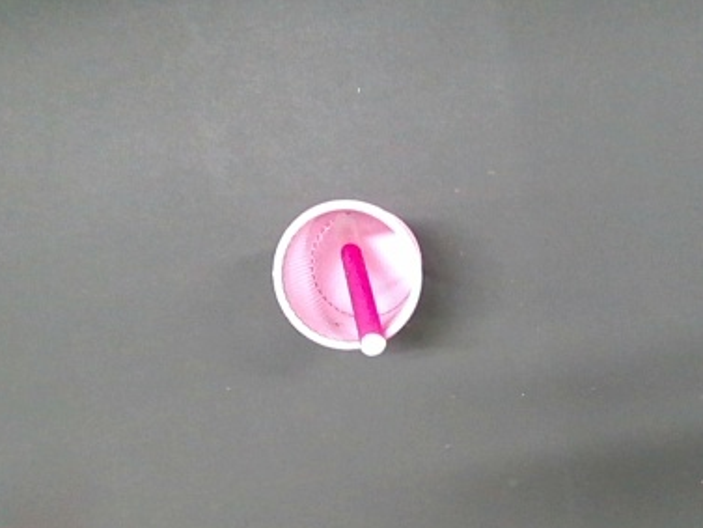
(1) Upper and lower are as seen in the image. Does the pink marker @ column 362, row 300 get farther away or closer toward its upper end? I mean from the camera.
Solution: Farther away.
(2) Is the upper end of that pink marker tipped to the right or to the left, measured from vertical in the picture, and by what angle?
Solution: To the left by 14°.
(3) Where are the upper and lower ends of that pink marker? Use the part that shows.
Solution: column 348, row 243 and column 376, row 355
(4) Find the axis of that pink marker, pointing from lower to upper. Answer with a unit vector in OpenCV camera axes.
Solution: [-0.15, -0.63, 0.76]
